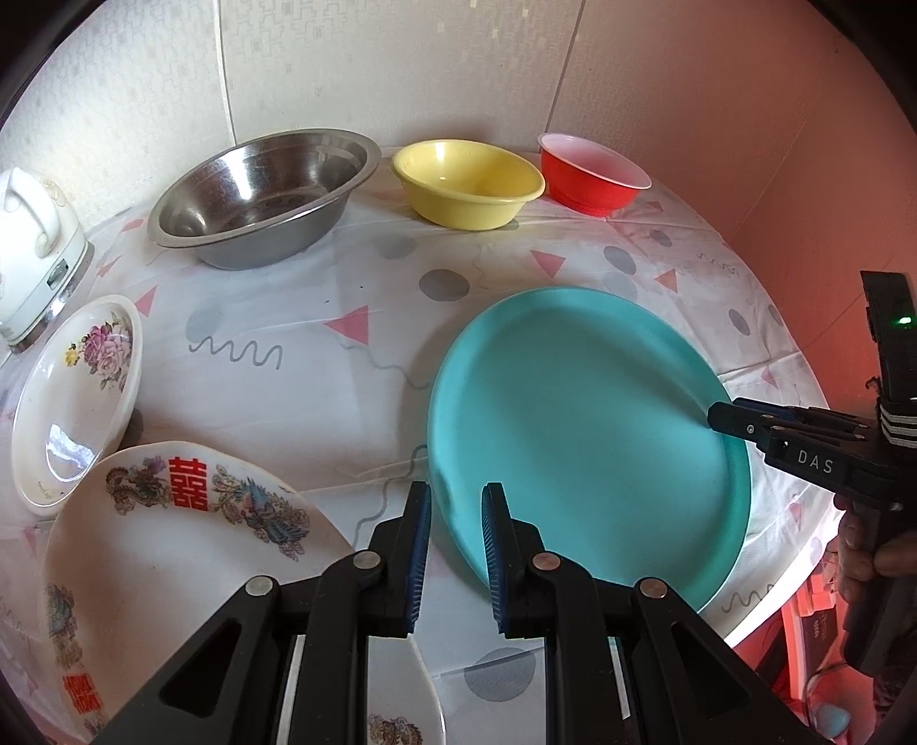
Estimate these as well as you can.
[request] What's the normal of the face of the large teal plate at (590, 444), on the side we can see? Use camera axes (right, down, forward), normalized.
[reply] x=0.14, y=-0.51, z=-0.85
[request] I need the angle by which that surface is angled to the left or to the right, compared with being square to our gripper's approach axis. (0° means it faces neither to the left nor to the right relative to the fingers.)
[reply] To the right by 9 degrees
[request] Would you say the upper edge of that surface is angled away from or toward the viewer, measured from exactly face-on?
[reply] Away from the viewer
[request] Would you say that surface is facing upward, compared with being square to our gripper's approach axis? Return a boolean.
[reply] True
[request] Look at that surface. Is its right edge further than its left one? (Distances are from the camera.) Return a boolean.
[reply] True
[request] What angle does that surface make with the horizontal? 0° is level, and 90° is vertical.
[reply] 1 degree
